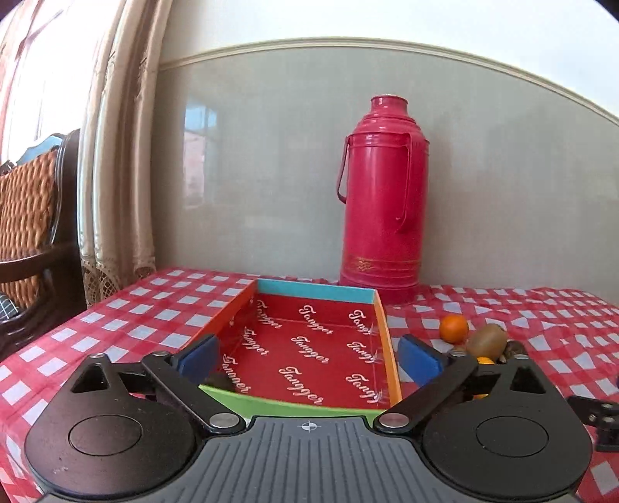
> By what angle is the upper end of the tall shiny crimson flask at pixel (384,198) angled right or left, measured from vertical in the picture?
right by 2°
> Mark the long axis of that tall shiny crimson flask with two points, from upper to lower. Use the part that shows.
(385,94) and (377,303)
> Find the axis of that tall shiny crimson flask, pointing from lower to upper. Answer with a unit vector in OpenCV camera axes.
[0.01, -0.98, -0.22]
